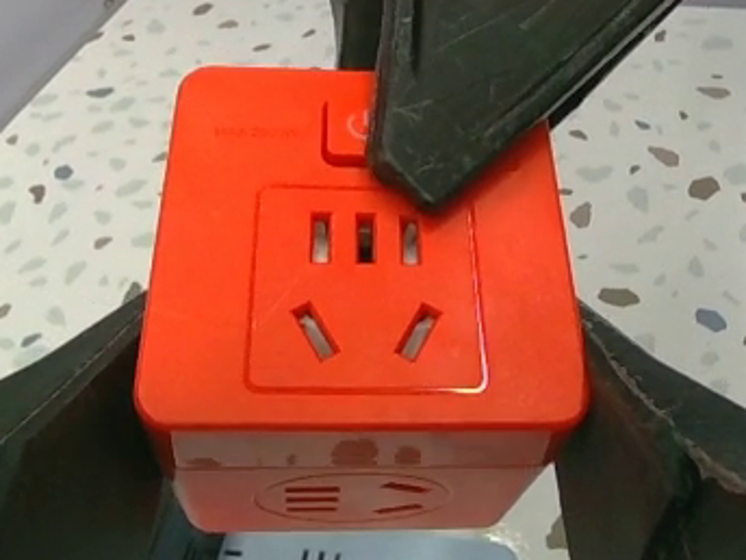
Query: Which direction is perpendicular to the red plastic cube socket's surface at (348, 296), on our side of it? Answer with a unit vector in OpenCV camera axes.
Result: x=0.03, y=-0.41, z=-0.91
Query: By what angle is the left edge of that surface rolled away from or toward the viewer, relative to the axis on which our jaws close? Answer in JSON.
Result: {"direction": "toward", "degrees": 3}
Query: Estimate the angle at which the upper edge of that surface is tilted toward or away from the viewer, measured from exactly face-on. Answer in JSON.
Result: {"direction": "away", "degrees": 23}
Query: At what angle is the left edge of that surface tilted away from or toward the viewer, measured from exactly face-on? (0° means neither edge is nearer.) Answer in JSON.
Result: {"direction": "none", "degrees": 0}
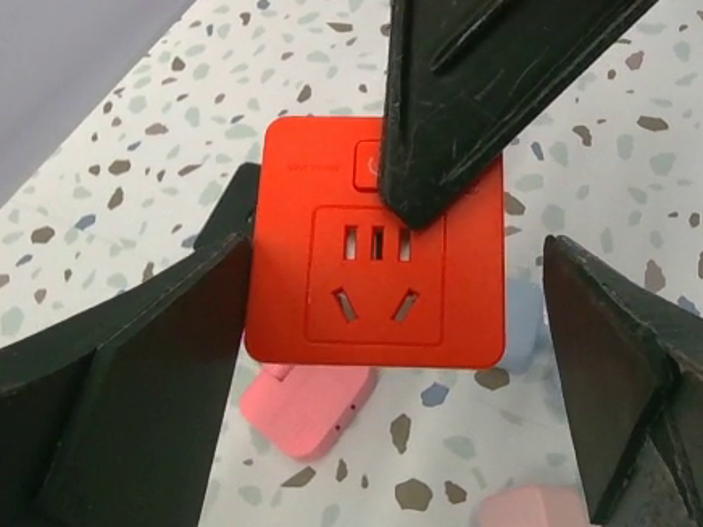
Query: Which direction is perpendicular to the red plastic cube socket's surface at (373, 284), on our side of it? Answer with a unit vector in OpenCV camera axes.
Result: x=-0.17, y=-0.10, z=-0.98
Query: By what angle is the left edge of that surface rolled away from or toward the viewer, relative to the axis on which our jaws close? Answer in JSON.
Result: {"direction": "away", "degrees": 4}
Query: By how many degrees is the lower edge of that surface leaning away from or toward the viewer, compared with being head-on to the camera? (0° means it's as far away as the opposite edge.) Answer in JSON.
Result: {"direction": "toward", "degrees": 4}
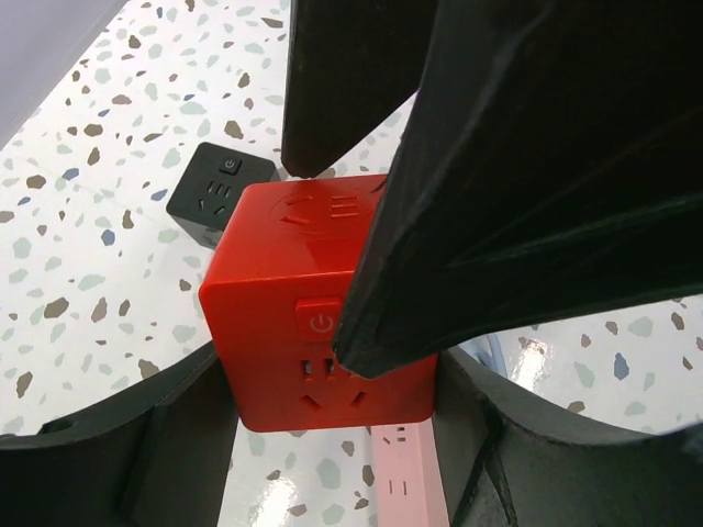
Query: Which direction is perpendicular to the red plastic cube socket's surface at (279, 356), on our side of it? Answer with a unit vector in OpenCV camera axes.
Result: x=0.03, y=0.55, z=-0.84
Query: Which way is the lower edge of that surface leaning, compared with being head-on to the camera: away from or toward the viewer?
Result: away
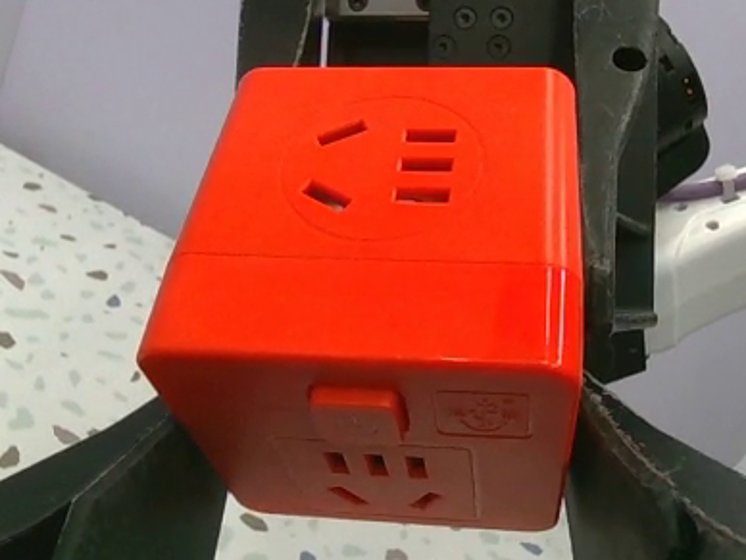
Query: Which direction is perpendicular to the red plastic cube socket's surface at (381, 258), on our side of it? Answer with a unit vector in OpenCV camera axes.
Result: x=-0.15, y=-0.55, z=-0.82
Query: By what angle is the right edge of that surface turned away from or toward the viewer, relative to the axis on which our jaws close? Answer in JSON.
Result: {"direction": "toward", "degrees": 6}
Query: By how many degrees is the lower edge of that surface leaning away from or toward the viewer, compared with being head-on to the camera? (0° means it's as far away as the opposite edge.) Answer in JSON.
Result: {"direction": "toward", "degrees": 35}
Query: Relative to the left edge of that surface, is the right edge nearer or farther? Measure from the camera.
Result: nearer
